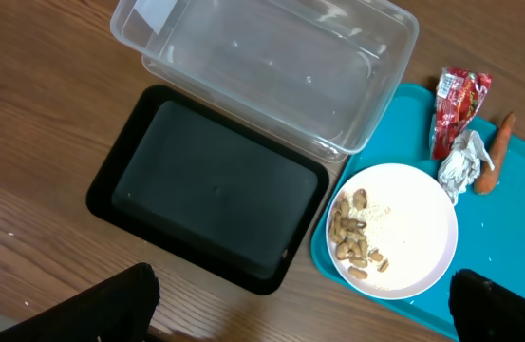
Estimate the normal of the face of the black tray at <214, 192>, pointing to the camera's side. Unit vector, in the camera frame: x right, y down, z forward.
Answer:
x=-0.06, y=-0.06, z=-1.00
